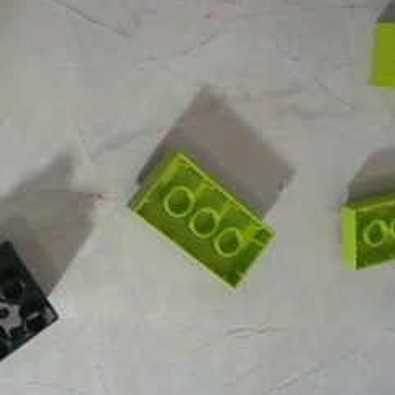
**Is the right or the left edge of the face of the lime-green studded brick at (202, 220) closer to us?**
left

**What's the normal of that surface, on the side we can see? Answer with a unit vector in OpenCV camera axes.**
x=0.46, y=0.23, z=-0.86

